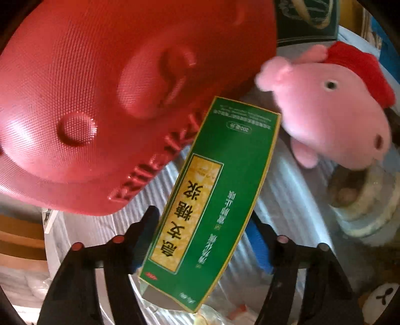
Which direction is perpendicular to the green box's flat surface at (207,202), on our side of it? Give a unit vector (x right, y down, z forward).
x=-0.21, y=-0.25, z=-0.95
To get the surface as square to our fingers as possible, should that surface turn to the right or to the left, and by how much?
Turn it 15 deg to the right
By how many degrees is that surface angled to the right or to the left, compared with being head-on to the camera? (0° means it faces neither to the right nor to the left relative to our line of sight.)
9 deg to the left
